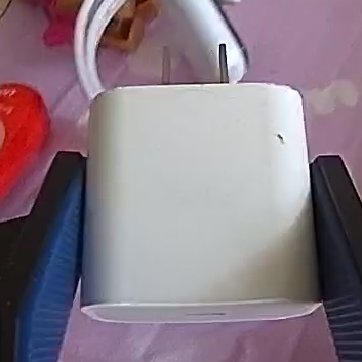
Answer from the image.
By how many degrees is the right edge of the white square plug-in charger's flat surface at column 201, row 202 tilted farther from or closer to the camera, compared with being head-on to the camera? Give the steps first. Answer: Normal (right, down, forward): [-0.03, -0.29, -0.96]
Result: 0 degrees.
